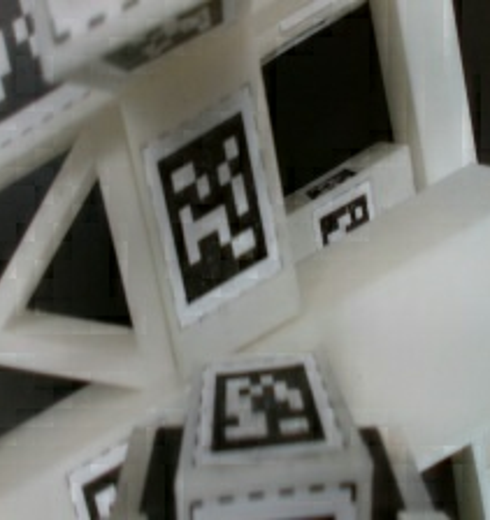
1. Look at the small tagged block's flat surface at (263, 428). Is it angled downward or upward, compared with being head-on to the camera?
Upward.
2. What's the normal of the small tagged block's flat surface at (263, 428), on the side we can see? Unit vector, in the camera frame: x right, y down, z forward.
[-0.04, -0.98, -0.20]
